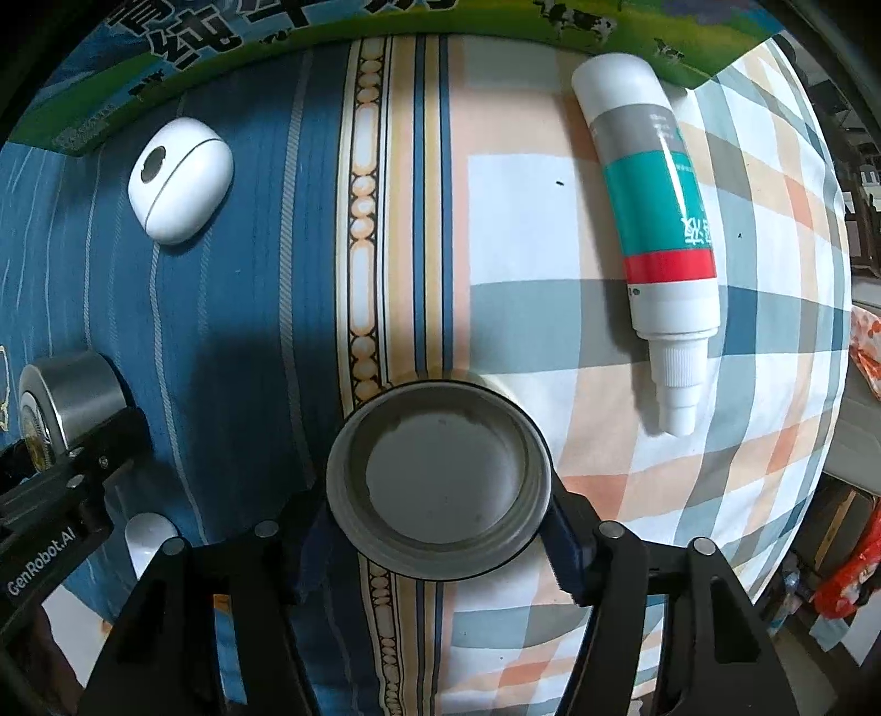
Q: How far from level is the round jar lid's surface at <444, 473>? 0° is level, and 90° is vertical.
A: 11 deg
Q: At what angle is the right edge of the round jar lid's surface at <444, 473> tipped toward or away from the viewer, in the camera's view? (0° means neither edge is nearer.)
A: Away from the viewer by 1 deg
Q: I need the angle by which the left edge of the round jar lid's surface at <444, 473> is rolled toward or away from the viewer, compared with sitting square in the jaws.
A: Away from the viewer by 1 deg
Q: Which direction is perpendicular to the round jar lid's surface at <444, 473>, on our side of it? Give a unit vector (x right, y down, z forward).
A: x=0.00, y=-0.04, z=-1.00
